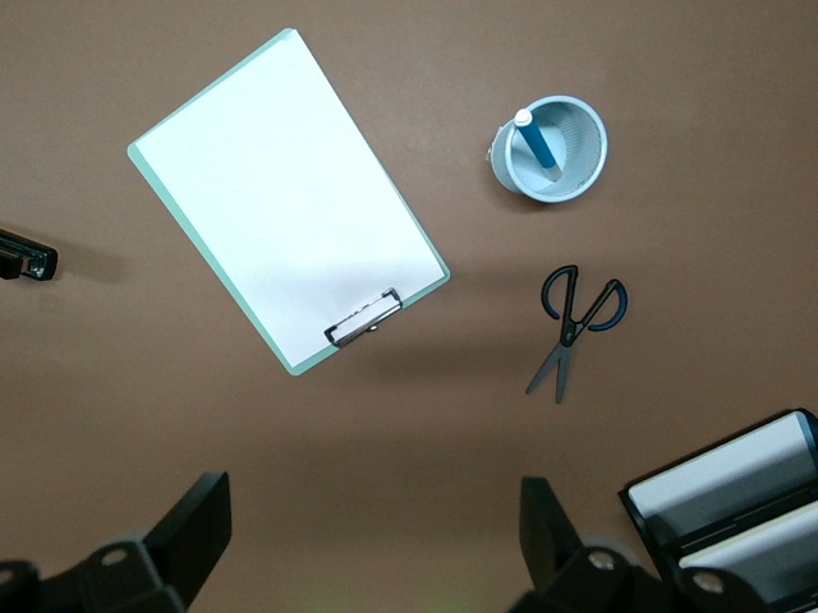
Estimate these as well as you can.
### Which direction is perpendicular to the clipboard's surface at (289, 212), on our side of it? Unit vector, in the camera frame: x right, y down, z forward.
[-0.02, 0.22, -0.98]

